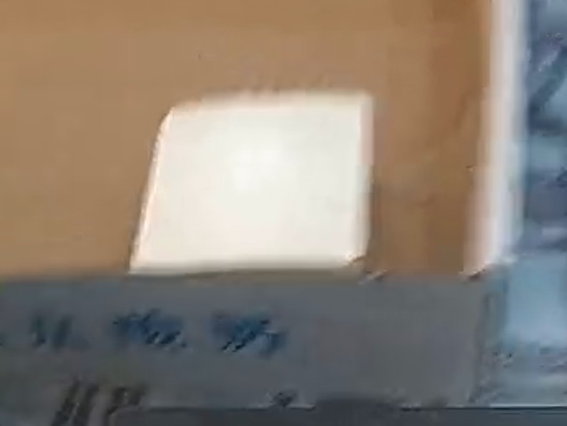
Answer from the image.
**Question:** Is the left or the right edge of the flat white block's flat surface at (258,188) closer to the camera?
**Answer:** right

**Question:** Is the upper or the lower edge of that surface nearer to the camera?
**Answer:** lower

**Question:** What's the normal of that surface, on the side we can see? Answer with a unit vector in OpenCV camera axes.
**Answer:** [-0.13, -0.69, -0.71]

